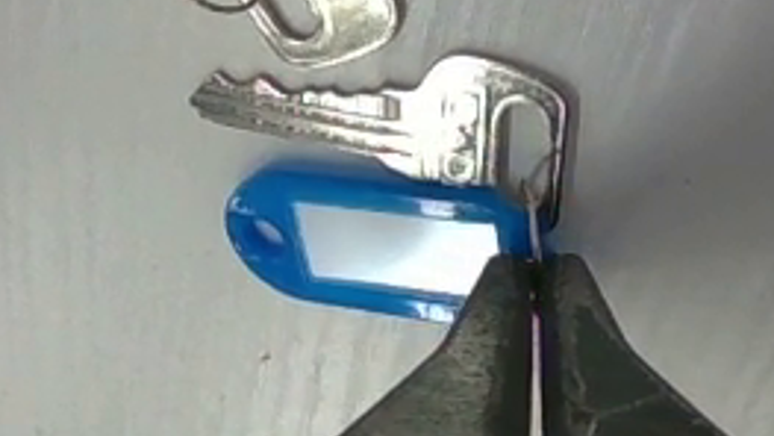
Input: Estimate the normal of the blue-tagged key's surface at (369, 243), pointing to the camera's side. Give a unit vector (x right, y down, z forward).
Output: (-0.36, 0.51, -0.78)
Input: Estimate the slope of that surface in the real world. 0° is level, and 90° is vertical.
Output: 1 degree.
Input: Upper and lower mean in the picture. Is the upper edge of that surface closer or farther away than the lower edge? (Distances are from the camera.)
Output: Closer.
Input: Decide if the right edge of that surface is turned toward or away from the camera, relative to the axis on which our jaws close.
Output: Toward.
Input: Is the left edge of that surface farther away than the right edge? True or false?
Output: True.
